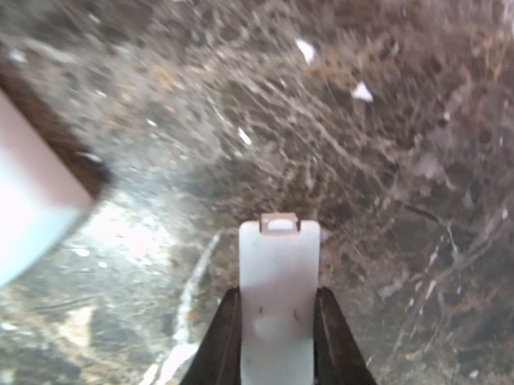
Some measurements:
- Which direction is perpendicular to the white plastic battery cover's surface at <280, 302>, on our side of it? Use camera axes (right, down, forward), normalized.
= x=0.02, y=0.32, z=-0.95
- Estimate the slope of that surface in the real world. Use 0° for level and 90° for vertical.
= 7 degrees
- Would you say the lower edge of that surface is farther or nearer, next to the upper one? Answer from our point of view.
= Farther
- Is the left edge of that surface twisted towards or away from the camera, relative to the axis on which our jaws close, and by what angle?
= Towards by 4 degrees
